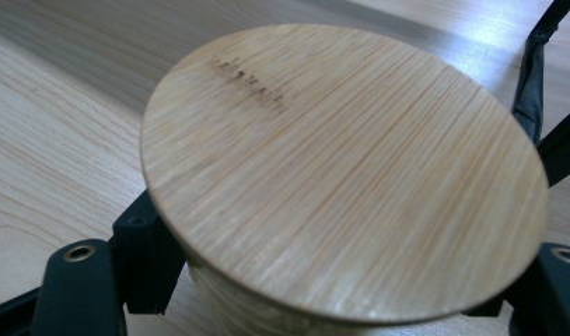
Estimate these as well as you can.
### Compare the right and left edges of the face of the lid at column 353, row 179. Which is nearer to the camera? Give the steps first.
Normal (right, down, forward): [0.10, -0.61, -0.79]
Result: the left edge

